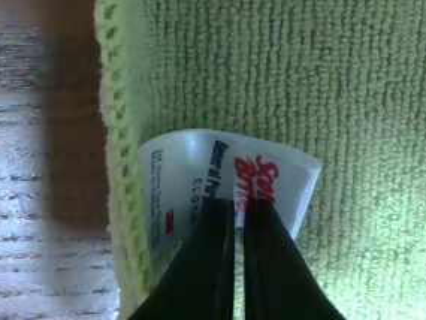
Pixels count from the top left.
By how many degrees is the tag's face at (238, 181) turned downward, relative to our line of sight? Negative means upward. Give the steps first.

Normal (right, down, forward): (0.01, 0.38, -0.93)
Result: 25

